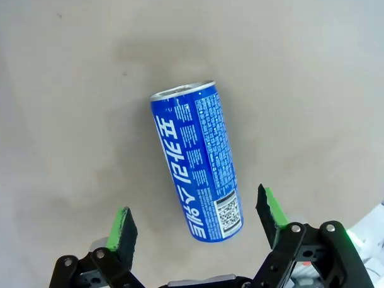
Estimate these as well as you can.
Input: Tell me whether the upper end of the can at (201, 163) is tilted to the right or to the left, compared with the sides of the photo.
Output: to the left
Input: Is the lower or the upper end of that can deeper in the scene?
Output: the lower end
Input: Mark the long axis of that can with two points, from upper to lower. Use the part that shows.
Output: (181, 85) and (220, 241)
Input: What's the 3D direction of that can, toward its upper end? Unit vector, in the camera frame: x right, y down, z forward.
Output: x=-0.24, y=-0.92, z=-0.32
